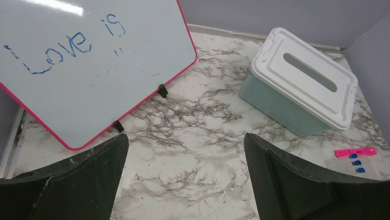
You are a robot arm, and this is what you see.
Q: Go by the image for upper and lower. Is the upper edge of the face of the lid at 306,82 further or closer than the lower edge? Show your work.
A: Normal (right, down, forward): x=0.23, y=-0.43, z=-0.87
Result: further
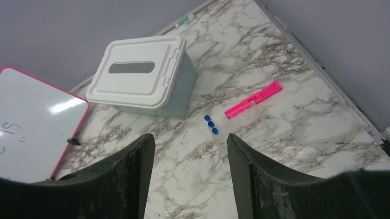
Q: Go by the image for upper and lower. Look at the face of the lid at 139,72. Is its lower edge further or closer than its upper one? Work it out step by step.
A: Normal (right, down, forward): x=-0.40, y=-0.39, z=-0.83
Result: closer
